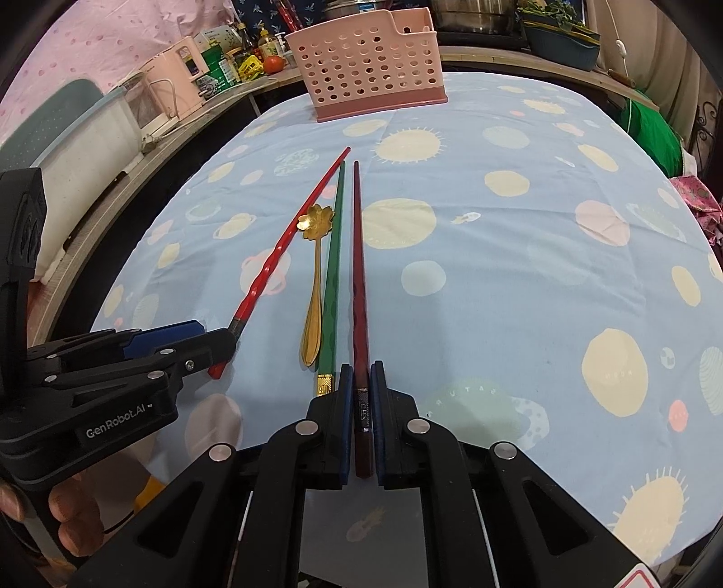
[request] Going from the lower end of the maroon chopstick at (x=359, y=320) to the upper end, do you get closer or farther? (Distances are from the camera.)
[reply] farther
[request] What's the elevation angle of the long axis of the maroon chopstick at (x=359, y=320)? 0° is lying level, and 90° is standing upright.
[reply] 3°
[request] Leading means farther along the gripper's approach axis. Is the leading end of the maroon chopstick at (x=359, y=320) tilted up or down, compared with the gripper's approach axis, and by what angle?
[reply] up by 39°
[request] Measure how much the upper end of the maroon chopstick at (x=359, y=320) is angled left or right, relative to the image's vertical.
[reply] left by 2°
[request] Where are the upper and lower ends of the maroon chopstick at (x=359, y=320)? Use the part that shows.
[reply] (x=355, y=161) and (x=364, y=478)
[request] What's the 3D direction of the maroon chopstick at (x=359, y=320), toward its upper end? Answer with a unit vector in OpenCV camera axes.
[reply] [-0.03, -0.79, 0.62]
